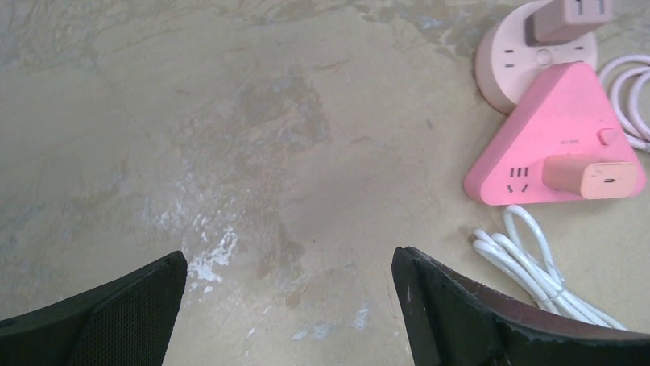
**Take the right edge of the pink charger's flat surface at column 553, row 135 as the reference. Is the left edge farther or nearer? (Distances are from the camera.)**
Nearer

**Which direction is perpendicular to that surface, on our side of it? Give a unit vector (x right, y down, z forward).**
[0.08, 0.21, -0.97]

